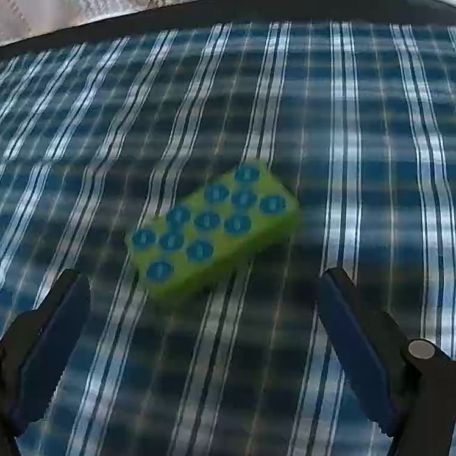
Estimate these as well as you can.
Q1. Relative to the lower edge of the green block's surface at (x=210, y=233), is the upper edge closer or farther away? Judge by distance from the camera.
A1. farther away

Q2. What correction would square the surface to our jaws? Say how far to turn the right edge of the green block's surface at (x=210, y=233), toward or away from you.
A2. turn it away from me by 14 degrees

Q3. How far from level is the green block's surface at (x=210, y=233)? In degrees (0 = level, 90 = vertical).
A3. 1 degree

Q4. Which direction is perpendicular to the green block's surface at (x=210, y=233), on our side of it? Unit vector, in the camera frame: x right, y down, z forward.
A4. [-0.20, -0.45, -0.87]

